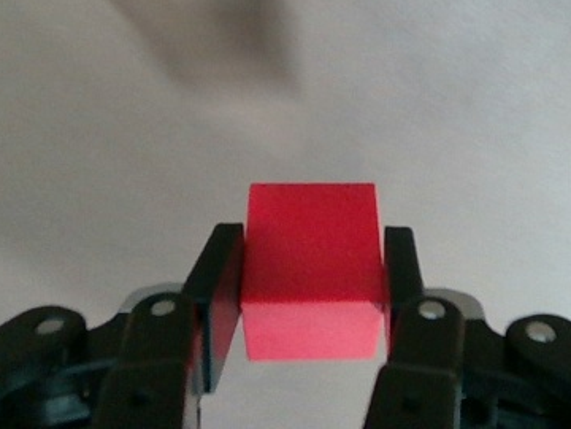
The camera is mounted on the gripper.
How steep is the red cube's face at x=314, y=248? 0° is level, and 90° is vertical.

81 degrees

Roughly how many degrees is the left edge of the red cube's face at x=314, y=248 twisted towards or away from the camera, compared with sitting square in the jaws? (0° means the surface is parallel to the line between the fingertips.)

towards the camera by 3 degrees

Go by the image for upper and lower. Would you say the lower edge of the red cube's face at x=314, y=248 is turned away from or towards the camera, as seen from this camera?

towards the camera

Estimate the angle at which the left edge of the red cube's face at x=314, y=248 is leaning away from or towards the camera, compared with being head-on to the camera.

0 degrees

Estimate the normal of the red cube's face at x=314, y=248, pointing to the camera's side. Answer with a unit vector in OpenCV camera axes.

x=-0.04, y=-0.52, z=-0.85

